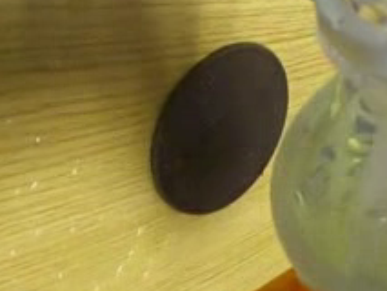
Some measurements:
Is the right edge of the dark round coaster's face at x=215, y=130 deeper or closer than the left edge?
deeper

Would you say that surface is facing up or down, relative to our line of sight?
down

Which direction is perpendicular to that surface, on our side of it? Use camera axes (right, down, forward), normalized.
[0.69, 0.37, -0.62]

